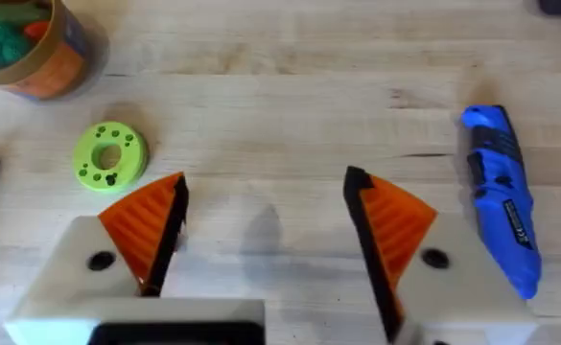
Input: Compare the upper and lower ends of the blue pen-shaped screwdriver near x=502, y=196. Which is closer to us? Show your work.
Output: Ends: lower x=524, y=299; upper x=481, y=102
Axis, upper to lower (right, down, forward): x=0.04, y=0.96, z=-0.26
Result: Lower.
